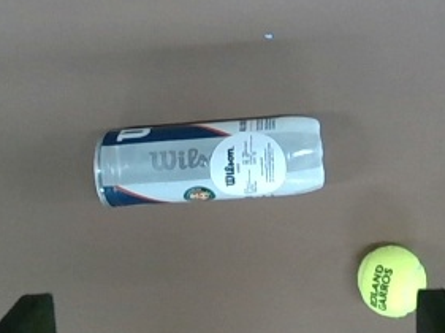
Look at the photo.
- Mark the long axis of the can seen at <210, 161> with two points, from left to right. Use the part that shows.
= <94, 165> and <322, 156>
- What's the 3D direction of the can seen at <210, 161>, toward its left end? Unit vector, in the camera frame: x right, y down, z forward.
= (-0.99, 0.03, 0.12)
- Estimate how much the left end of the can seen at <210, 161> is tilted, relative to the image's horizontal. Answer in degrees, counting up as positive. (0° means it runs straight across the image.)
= -2
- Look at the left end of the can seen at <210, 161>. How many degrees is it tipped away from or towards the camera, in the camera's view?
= away by 9°
